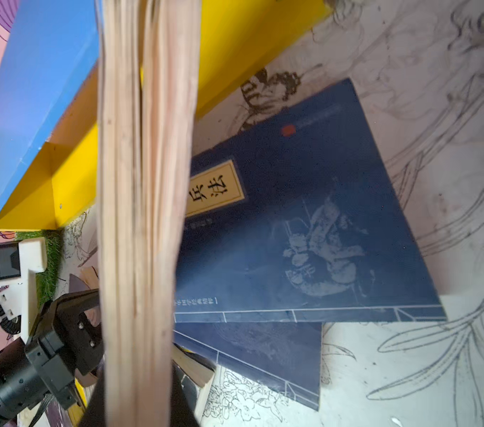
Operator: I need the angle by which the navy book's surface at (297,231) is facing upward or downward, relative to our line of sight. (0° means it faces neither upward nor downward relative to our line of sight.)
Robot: Down by 6°.
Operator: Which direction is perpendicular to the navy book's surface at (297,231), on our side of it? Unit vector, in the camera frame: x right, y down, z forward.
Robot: x=-0.24, y=0.05, z=-0.97
